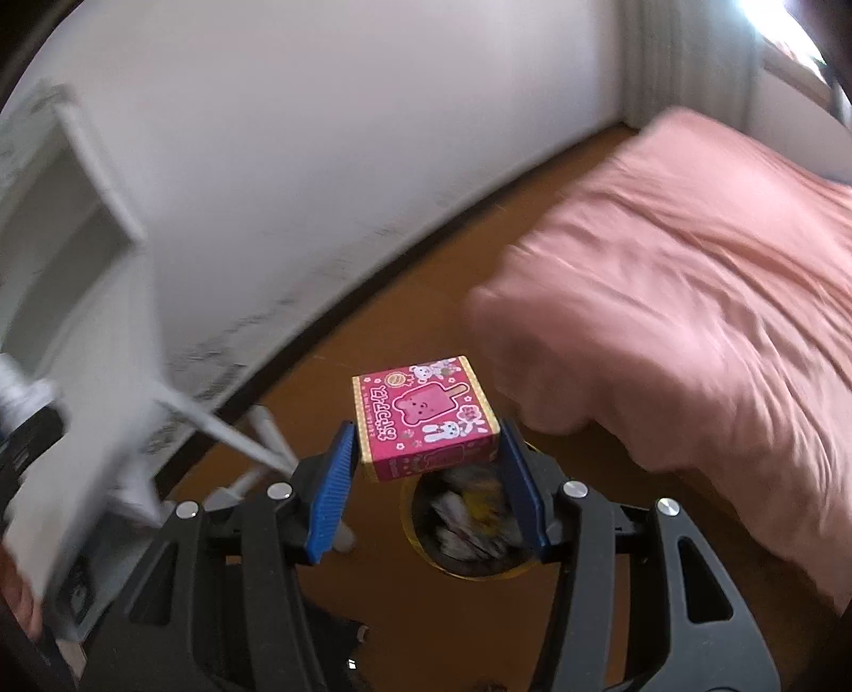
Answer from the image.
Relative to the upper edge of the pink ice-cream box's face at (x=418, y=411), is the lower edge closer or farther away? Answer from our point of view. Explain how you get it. Normal (right, down, forward): [-0.06, -0.76, -0.65]
Result: closer
